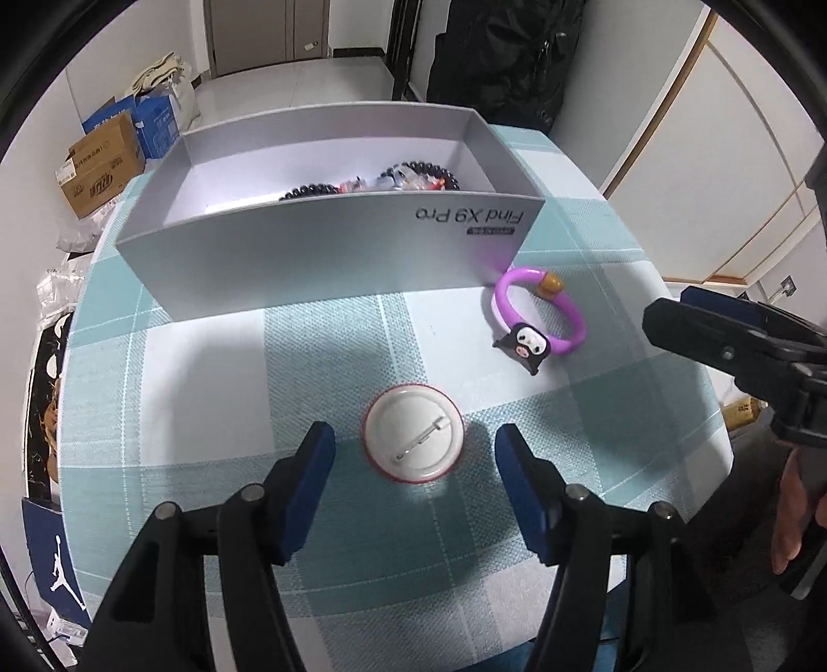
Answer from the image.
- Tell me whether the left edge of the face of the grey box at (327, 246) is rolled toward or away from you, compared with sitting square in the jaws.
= Toward.
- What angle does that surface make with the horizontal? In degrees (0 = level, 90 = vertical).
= 90 degrees.
